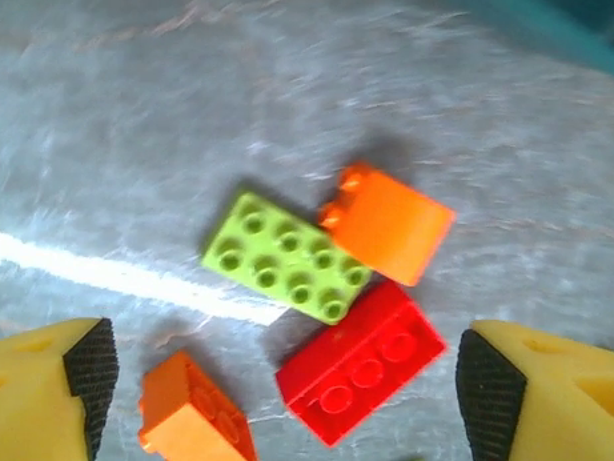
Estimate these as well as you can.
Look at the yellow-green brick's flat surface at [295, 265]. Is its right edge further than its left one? Yes
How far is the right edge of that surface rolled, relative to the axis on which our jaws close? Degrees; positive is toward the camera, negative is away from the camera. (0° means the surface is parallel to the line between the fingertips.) -16
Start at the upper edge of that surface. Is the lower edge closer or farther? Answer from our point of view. Farther
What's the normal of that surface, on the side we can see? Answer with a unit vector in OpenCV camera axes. x=0.30, y=0.36, z=-0.89
